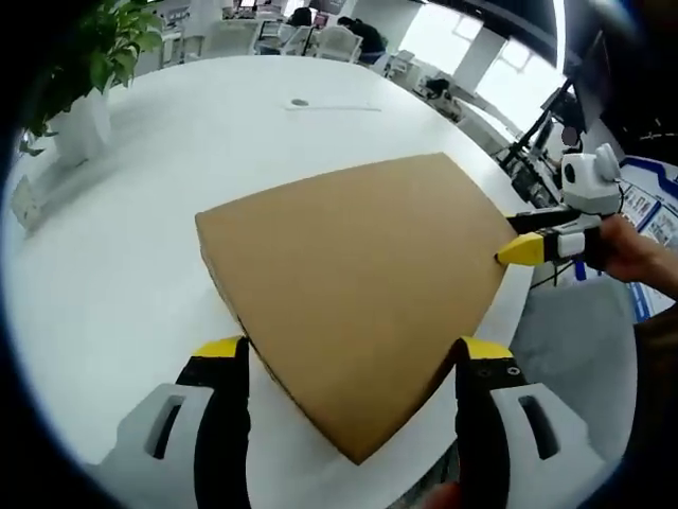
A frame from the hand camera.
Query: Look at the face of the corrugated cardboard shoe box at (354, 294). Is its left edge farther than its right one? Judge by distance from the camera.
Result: no
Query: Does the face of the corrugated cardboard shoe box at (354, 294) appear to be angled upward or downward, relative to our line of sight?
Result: upward
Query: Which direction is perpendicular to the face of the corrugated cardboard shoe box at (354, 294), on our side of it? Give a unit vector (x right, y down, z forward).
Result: x=0.28, y=-0.50, z=-0.82
